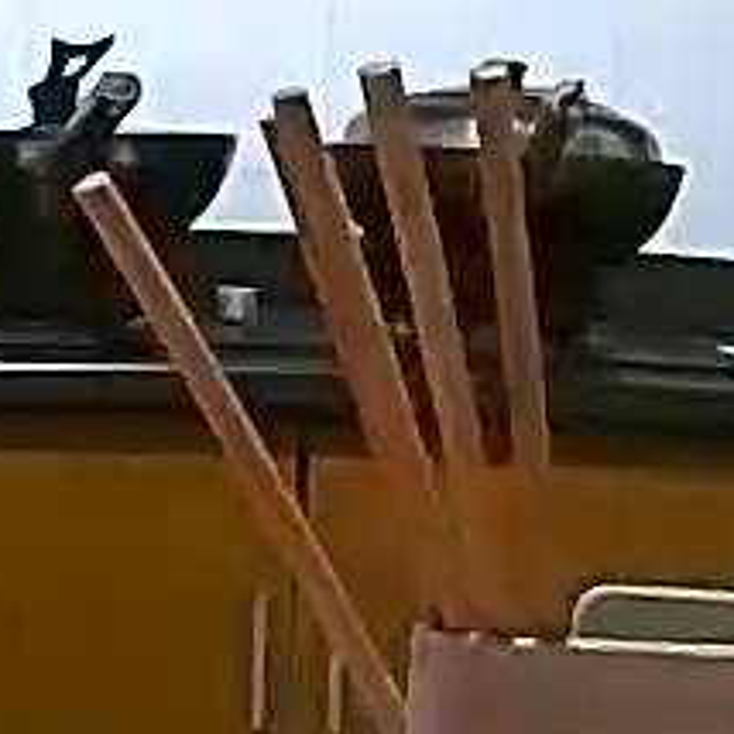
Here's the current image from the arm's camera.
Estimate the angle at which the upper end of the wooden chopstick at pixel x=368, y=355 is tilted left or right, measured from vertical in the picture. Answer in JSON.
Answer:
{"direction": "left", "degrees": 19}
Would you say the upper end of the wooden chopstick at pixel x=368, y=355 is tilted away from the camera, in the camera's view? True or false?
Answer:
False
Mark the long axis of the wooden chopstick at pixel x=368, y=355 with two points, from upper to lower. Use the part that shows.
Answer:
x=275, y=96 and x=457, y=616
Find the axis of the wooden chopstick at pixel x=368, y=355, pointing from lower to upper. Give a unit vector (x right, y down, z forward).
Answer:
x=-0.29, y=-0.87, z=-0.40
